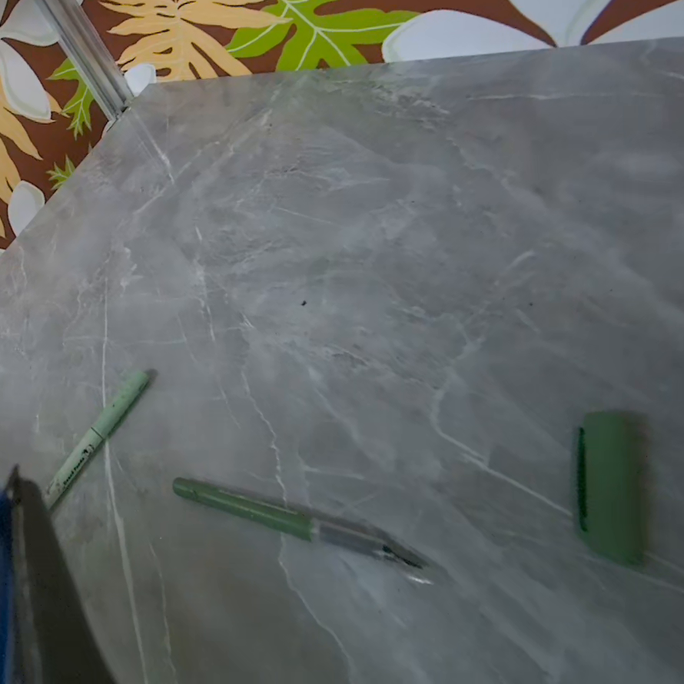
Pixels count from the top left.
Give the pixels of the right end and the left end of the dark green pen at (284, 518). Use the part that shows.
(424, 560) and (173, 485)
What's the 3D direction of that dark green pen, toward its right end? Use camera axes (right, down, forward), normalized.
x=0.95, y=-0.02, z=-0.31
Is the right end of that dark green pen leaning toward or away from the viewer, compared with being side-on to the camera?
toward
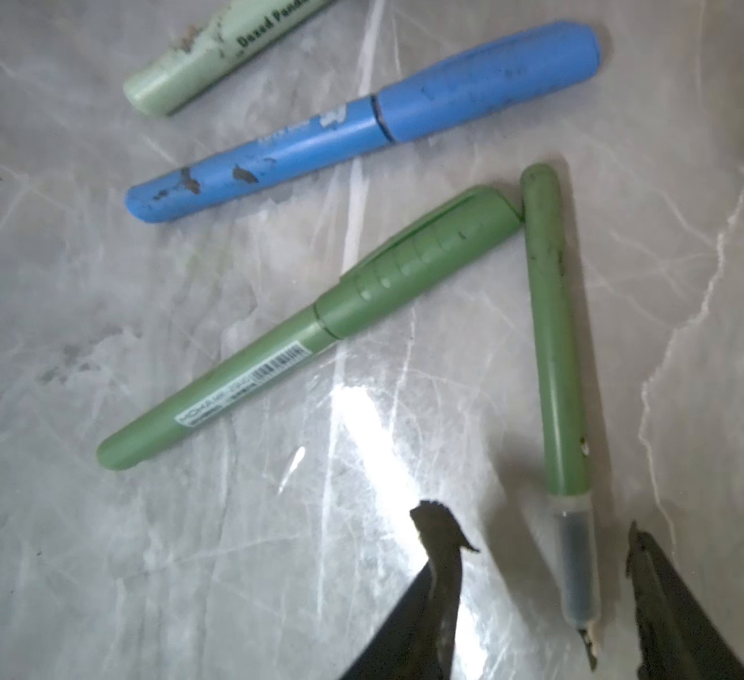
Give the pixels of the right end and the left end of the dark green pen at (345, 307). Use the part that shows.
(510, 199) and (104, 467)
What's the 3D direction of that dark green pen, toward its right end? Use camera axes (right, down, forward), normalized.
x=0.76, y=-0.50, z=-0.43
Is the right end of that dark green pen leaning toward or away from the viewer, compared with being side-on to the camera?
toward
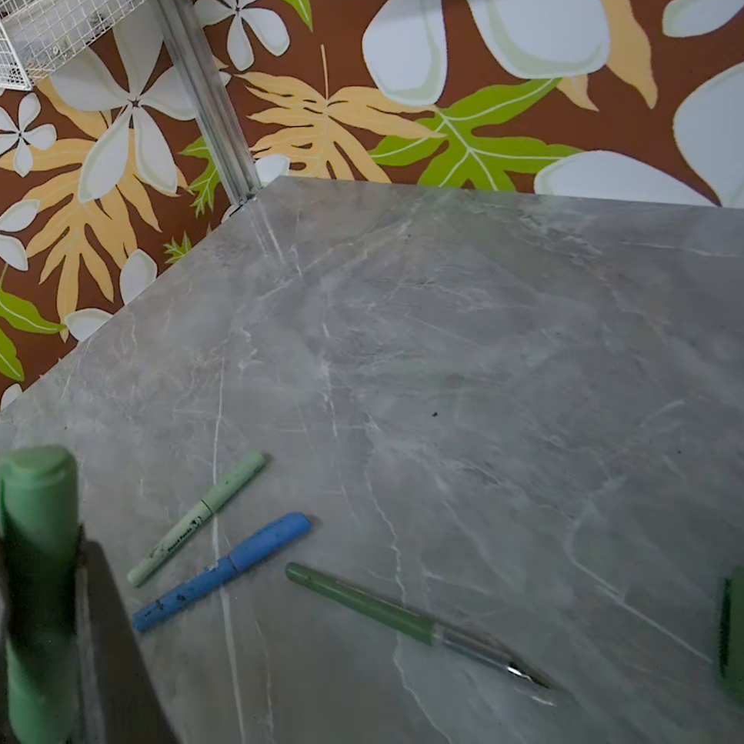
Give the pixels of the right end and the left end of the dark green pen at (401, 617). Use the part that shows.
(551, 681) and (285, 568)
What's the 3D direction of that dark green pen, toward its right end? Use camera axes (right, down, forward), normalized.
x=0.94, y=0.07, z=-0.32
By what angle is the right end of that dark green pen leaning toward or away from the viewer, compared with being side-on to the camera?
toward by 16°
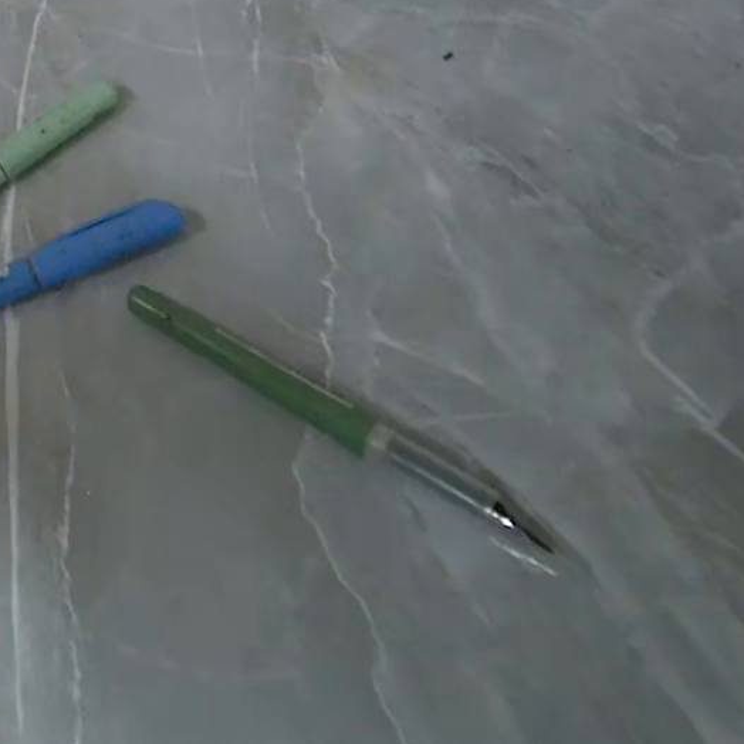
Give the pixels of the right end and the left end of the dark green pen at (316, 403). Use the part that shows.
(555, 540) and (128, 294)
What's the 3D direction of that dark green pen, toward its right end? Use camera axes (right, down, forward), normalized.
x=0.90, y=0.41, z=-0.17
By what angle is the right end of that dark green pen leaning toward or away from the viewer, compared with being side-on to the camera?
toward by 11°
